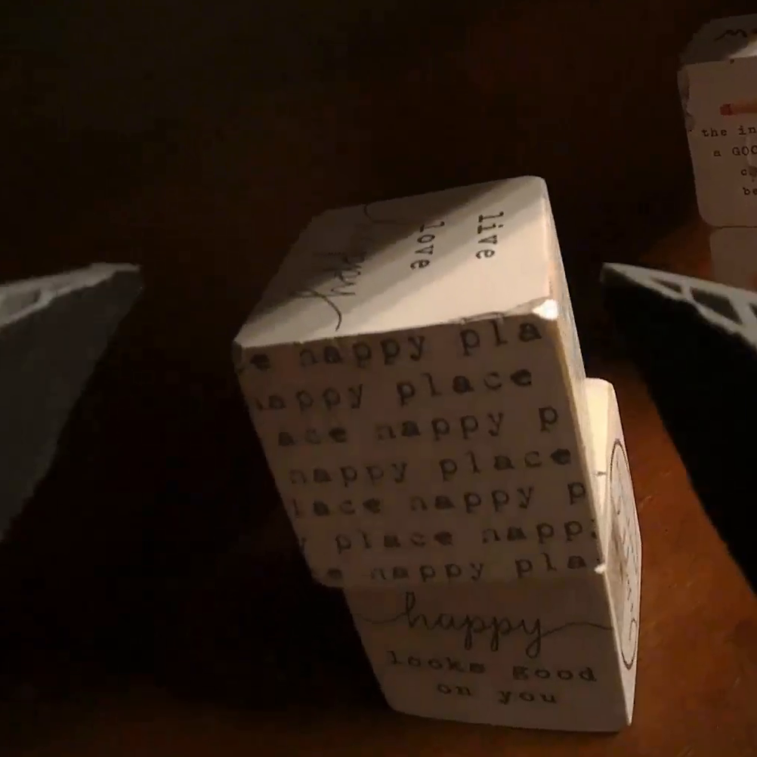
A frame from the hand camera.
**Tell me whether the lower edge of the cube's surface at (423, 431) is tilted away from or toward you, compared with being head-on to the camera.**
Away

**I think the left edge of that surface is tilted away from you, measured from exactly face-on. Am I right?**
Yes

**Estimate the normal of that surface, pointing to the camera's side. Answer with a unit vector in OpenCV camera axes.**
(-0.17, 0.60, -0.78)

